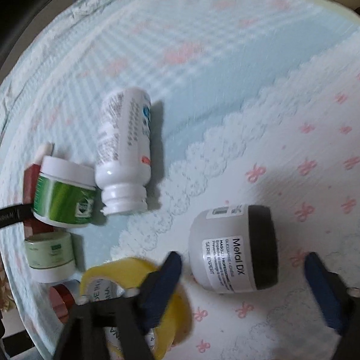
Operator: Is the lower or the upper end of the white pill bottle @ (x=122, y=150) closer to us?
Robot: the lower end
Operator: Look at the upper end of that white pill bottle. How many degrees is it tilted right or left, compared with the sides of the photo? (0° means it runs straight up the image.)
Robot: right by 2°
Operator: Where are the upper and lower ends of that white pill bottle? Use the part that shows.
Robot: (x=129, y=87) and (x=125, y=213)
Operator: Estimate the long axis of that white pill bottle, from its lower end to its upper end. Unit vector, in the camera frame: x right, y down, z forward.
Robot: (-0.09, -0.99, 0.15)
